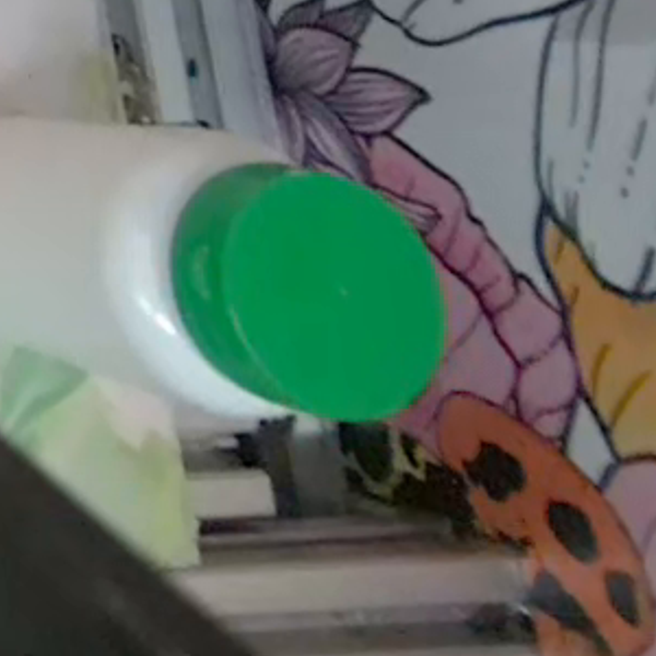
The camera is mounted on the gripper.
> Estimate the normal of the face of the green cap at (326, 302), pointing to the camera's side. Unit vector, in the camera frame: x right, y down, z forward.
[0.57, 0.08, -0.81]
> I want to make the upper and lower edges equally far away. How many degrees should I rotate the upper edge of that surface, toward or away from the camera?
turn it 5° away from the camera
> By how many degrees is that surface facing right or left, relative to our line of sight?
35° right
